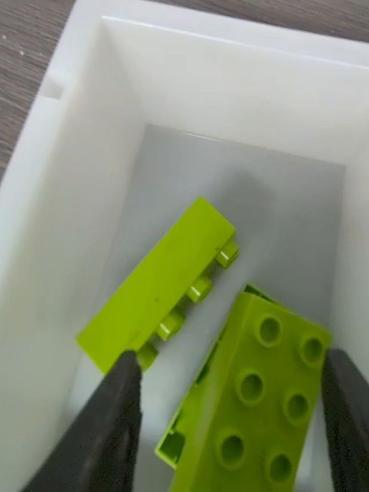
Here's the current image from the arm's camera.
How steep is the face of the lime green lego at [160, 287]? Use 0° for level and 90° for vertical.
1 degree.

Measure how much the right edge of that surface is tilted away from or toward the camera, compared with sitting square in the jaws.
Toward by 1 degree.

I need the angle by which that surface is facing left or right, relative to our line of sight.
Left by 11 degrees.

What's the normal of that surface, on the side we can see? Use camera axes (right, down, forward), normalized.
x=-0.13, y=-0.14, z=-0.98

